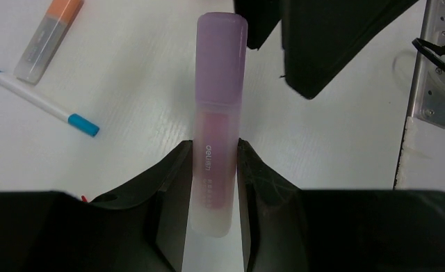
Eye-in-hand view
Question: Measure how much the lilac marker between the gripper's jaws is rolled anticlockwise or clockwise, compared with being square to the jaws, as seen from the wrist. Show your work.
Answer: Ends: upper (221, 12); lower (212, 236)
Axis, lower to upper (right, down, forward): (0.04, -0.93, -0.35)
Fingers: (0.00, -0.82, 0.58)
Result: 4 degrees clockwise

